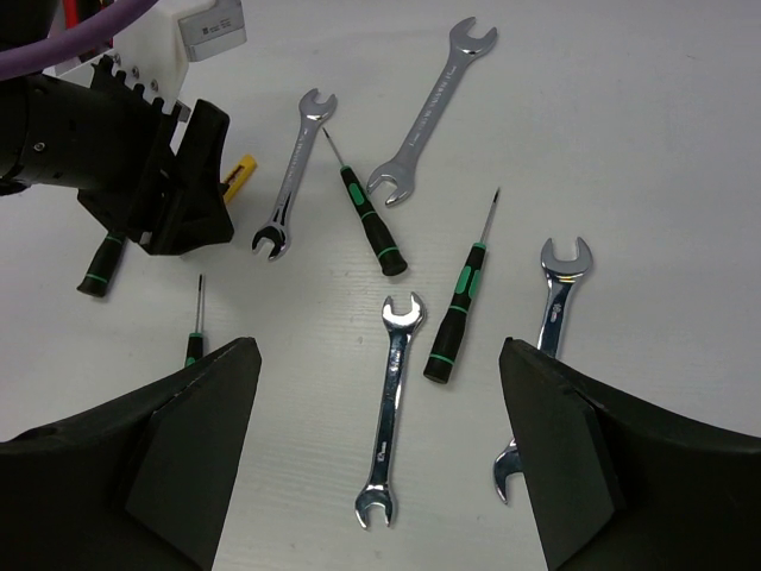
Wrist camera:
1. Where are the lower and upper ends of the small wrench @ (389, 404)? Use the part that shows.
(371, 530) and (406, 291)
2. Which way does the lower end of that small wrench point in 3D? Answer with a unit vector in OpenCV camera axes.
x=-0.15, y=0.94, z=-0.30
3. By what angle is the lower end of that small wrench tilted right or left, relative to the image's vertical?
Left by 8°.
